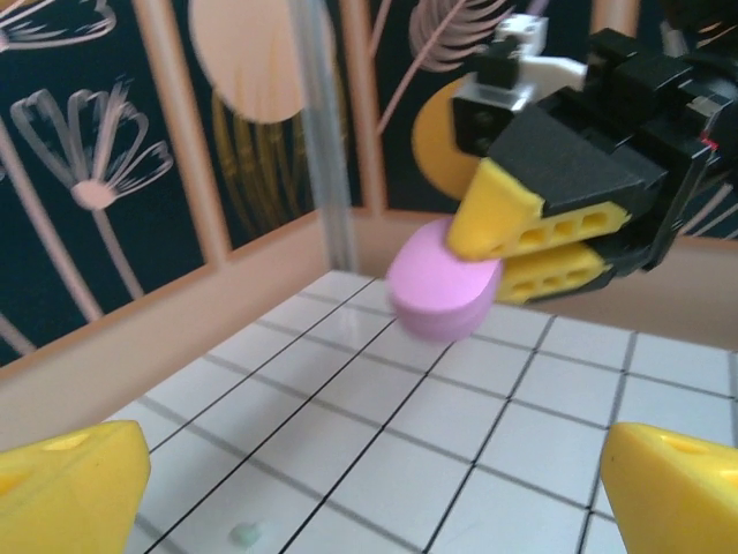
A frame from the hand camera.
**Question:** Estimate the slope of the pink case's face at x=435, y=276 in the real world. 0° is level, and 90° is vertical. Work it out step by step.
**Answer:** Normal (right, down, forward): x=-0.08, y=-0.66, z=-0.74
Up: x=-0.10, y=-0.90, z=-0.43
Result: 22 degrees

